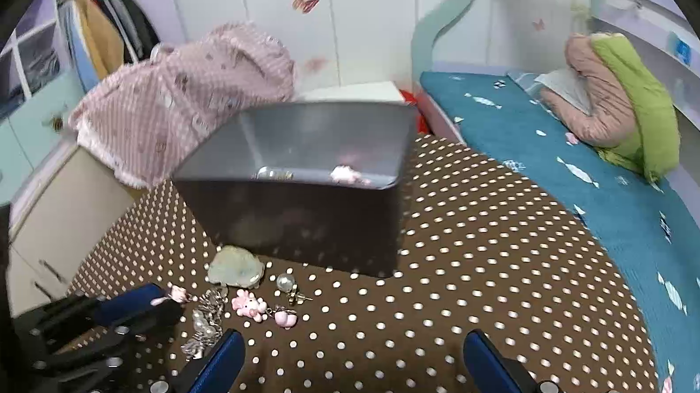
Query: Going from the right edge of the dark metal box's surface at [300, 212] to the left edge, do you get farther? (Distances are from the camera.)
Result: yes
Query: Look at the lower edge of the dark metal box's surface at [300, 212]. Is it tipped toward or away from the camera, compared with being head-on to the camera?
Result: away from the camera
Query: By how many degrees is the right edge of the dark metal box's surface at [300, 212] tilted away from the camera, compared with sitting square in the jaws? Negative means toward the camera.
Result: -15
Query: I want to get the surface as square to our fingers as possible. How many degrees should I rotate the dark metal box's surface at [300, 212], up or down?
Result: turn it up by 40 deg
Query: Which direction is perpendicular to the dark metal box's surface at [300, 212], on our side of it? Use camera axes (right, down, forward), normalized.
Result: (-0.27, 0.65, -0.71)
